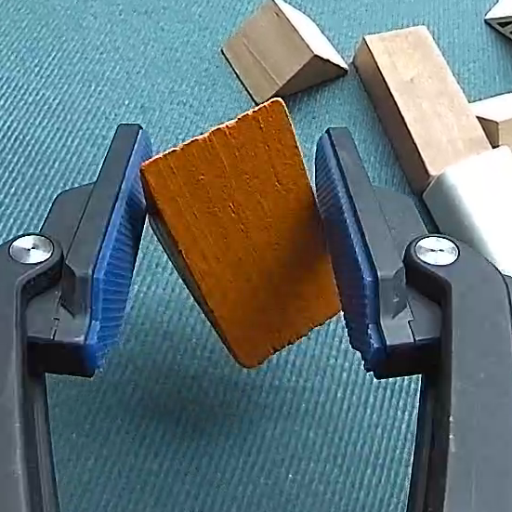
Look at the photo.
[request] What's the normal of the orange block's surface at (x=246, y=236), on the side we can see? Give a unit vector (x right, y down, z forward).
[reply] [0.37, 0.47, -0.80]
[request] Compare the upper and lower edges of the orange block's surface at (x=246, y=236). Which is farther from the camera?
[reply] lower
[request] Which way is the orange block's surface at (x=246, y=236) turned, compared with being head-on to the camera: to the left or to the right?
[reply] right
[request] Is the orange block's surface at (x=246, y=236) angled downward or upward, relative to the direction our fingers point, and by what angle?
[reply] 12 deg up
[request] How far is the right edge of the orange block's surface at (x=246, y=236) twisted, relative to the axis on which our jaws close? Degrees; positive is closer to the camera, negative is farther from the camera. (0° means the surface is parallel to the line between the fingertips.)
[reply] -19
